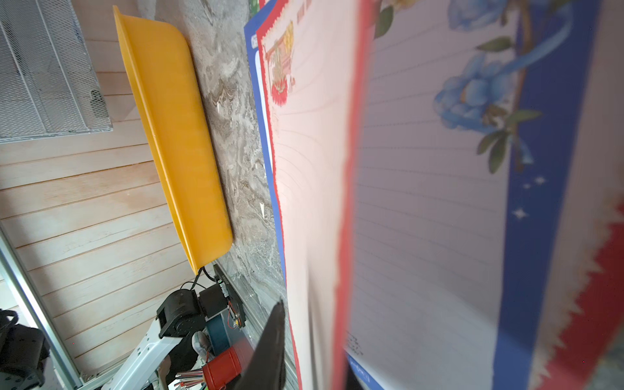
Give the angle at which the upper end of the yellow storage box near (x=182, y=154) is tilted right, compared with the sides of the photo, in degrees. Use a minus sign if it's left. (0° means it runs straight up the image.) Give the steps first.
Ends: upper (x=146, y=8); lower (x=210, y=267)
Result: -14

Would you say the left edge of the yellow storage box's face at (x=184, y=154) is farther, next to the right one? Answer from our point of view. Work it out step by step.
Normal (right, down, forward): [0.80, 0.09, -0.59]
Result: no

